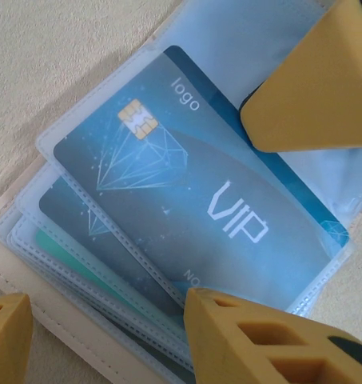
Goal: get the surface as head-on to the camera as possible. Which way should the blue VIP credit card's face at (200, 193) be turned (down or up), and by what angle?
turn it 6 degrees down
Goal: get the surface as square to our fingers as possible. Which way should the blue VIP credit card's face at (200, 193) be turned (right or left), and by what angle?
turn it 6 degrees left
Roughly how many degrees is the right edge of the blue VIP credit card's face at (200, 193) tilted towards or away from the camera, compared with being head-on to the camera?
22 degrees away
